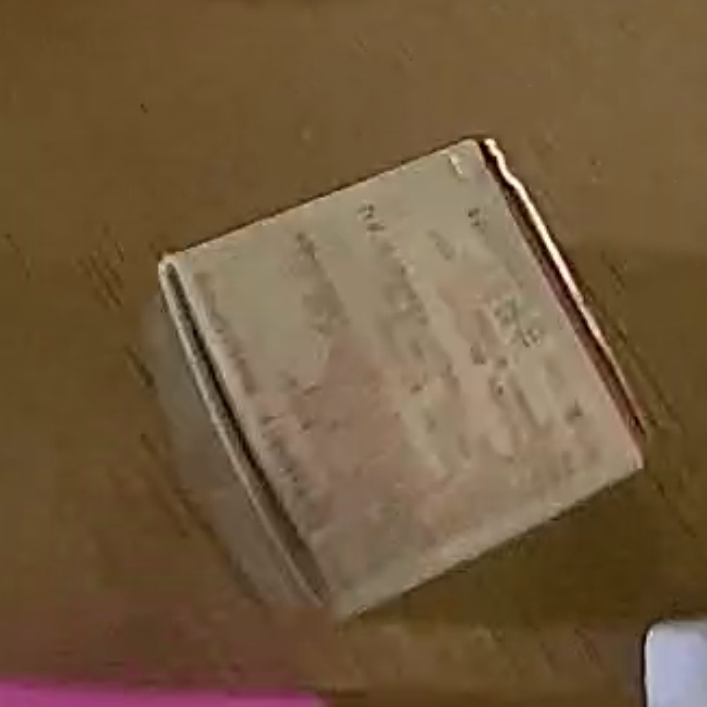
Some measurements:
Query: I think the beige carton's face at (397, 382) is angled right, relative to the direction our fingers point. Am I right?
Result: Yes.
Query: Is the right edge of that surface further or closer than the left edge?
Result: Further.
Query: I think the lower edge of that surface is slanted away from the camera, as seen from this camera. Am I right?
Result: No.
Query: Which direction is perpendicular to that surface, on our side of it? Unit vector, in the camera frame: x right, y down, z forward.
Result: x=0.17, y=-0.22, z=-0.96
